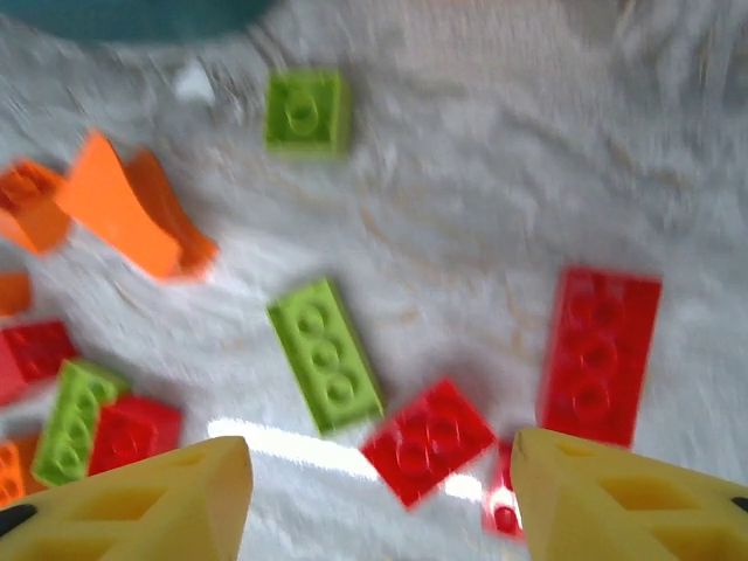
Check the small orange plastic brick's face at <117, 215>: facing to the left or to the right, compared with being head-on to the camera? Left
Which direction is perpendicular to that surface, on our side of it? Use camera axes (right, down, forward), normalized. (-0.21, 0.04, -0.98)
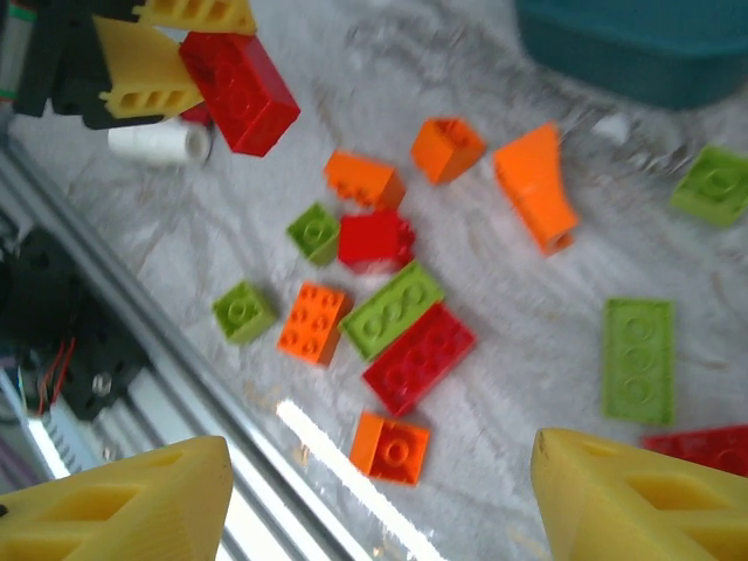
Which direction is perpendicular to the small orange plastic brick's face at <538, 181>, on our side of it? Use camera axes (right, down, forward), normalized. (-0.33, -0.27, -0.90)
